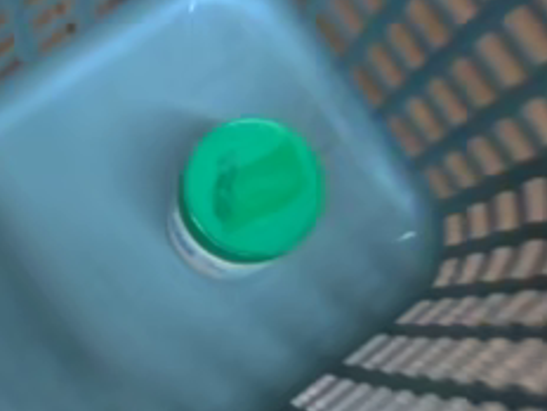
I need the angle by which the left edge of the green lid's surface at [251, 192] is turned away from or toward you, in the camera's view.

8 degrees toward.

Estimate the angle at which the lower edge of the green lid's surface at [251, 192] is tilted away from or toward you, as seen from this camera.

12 degrees toward.

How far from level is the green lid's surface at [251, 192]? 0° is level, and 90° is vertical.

3 degrees.

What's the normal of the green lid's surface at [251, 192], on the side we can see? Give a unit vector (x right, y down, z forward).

[0.16, -0.20, -0.97]

